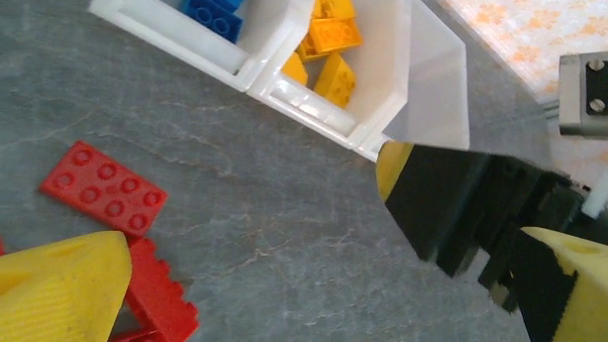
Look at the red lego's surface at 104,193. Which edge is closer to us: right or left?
The left edge
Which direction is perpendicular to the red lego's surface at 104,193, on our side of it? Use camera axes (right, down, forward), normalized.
(0.62, -0.16, -0.77)
